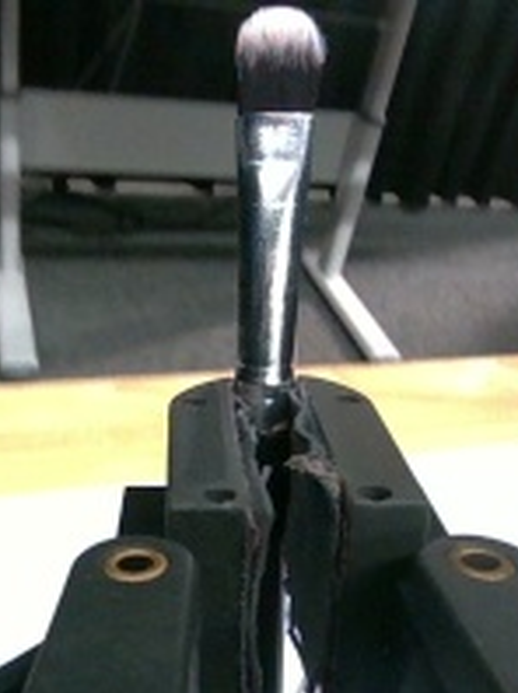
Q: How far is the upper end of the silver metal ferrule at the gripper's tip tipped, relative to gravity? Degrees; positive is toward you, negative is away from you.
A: -27
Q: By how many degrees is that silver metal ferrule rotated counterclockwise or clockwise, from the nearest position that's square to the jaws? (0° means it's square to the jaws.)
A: 1 degree clockwise
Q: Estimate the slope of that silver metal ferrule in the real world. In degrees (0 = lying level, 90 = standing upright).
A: 62 degrees
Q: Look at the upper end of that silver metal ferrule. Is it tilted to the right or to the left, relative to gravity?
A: to the left
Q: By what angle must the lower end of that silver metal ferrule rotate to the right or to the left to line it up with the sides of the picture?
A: turn it 1 degree to the right
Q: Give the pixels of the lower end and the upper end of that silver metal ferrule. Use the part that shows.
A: [267, 428] and [275, 113]
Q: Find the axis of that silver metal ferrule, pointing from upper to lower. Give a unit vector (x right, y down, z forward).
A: [-0.02, 1.00, 0.04]
